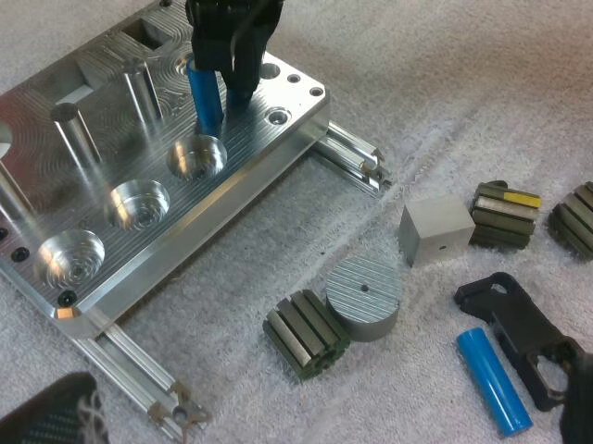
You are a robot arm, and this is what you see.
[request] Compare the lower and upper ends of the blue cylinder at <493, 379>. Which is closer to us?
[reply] the lower end
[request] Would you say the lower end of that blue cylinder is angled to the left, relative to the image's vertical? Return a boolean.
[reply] false
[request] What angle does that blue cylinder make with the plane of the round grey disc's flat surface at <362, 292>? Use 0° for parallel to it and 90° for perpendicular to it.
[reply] 2°
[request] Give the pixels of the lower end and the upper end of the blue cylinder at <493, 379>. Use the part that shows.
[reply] <521, 431> and <466, 331>
